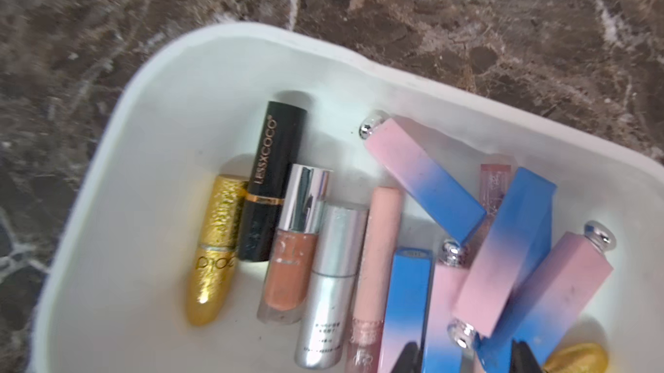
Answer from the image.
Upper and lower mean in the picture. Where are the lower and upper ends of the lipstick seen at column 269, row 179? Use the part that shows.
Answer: column 250, row 261 and column 287, row 104
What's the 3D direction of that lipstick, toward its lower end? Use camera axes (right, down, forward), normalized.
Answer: [-0.20, 0.97, 0.12]
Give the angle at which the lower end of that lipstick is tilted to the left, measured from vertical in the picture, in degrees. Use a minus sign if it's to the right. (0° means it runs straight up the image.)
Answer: 13
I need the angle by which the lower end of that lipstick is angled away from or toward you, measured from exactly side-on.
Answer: 8° away
